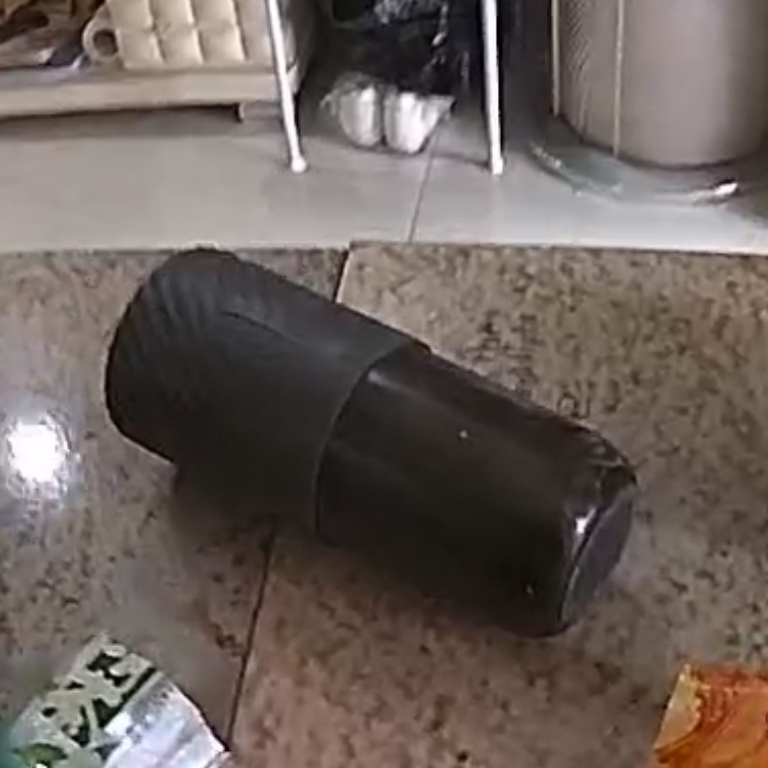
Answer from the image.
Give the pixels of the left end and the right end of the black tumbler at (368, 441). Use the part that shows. (124, 314) and (614, 567)
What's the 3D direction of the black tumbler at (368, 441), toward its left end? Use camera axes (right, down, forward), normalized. (-0.83, -0.41, 0.37)
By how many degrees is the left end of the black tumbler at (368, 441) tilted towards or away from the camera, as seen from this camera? 22° away
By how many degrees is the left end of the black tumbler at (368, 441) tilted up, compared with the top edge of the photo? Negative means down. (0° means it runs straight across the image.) 27
